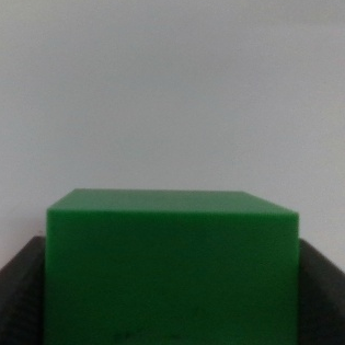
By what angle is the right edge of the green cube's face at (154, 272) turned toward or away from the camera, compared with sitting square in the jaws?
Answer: 0 degrees
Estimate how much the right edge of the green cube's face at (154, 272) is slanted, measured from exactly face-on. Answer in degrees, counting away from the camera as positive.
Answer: 2
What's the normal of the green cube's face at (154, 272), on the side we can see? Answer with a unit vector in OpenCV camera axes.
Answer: x=0.07, y=-0.10, z=-0.99
